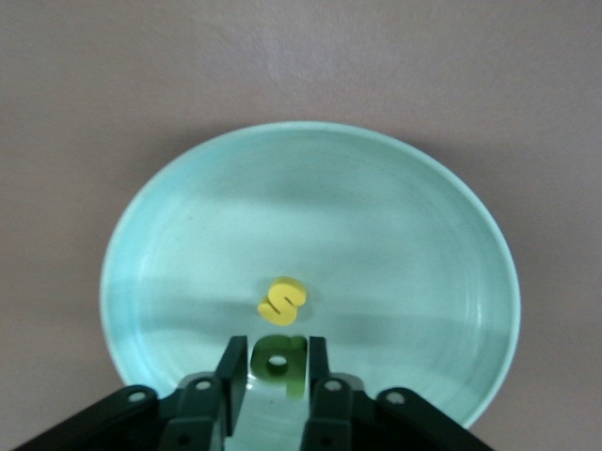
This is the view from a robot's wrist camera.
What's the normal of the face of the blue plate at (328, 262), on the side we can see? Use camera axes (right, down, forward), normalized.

x=-0.07, y=0.32, z=-0.95

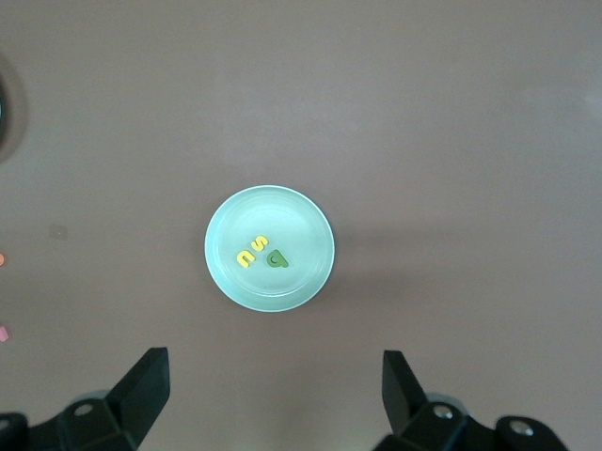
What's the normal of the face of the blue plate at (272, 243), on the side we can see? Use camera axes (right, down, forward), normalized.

x=-0.04, y=0.14, z=-0.99

